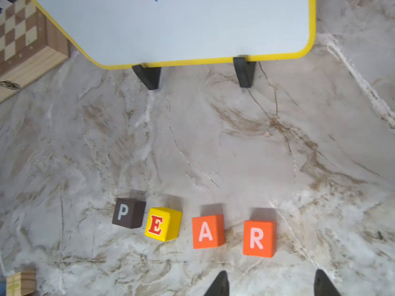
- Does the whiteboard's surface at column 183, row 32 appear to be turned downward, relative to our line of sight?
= yes
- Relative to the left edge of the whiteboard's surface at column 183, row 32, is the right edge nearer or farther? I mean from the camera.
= nearer
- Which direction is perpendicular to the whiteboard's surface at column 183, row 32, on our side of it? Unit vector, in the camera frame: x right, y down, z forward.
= [-0.41, 0.80, -0.45]
